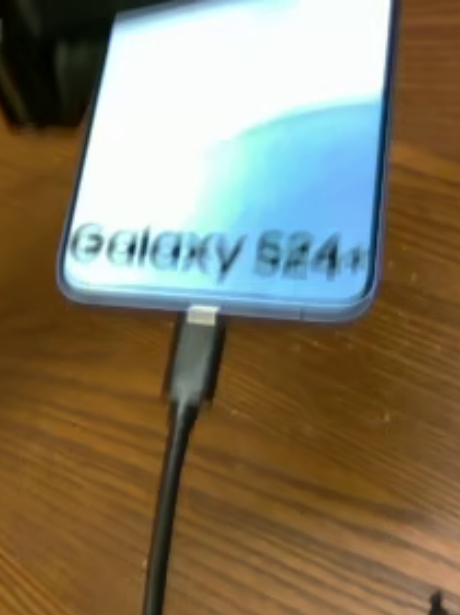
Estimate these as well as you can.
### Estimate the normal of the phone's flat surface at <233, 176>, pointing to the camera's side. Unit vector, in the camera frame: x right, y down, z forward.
x=-0.03, y=-0.44, z=-0.90

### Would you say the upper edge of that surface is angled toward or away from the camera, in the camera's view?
Away.

